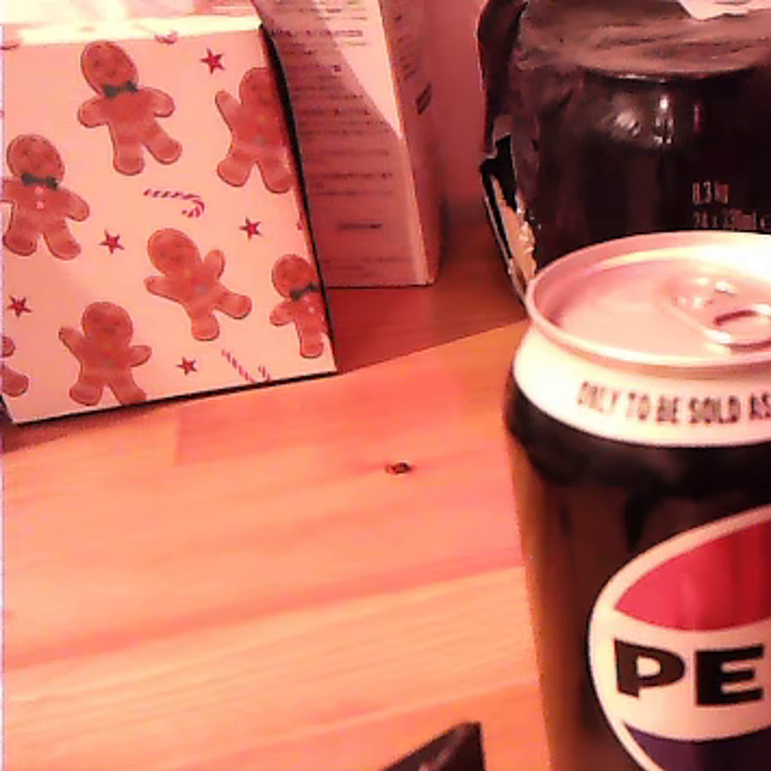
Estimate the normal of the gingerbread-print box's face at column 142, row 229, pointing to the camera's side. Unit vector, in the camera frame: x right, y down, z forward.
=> (0.14, 0.40, -0.91)
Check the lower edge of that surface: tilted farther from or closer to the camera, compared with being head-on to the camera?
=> farther
